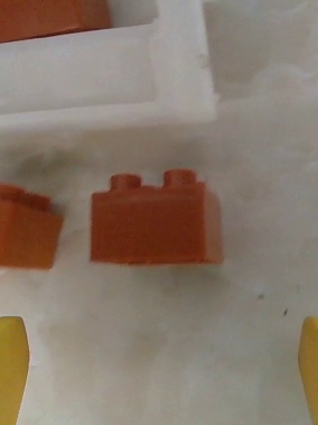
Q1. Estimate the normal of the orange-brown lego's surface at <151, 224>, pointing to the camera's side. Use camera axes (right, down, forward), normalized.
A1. [-0.28, -0.12, -0.95]

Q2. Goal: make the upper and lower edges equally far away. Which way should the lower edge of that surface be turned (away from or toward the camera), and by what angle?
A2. Turn it 5 degrees away from the camera

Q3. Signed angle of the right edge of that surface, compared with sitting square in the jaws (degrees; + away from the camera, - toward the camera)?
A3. -16

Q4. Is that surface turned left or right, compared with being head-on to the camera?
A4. Left

